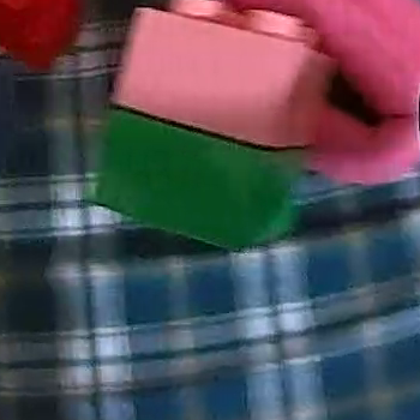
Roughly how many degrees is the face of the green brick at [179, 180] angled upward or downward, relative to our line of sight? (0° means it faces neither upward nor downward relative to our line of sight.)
17° down
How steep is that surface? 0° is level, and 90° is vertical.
36°
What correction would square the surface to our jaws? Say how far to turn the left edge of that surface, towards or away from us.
turn it 18° towards us
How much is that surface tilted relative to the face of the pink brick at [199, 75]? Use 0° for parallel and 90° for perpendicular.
16°
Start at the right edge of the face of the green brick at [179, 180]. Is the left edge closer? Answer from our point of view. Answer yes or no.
no
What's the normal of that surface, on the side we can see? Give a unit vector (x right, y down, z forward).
(-0.30, 0.31, -0.90)
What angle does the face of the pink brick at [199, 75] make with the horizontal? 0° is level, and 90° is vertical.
23°
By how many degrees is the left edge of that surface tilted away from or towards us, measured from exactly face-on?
19° away
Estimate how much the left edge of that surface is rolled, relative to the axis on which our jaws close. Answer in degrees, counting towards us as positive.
-19
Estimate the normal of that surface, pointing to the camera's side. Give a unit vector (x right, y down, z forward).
(-0.31, 0.03, -0.95)
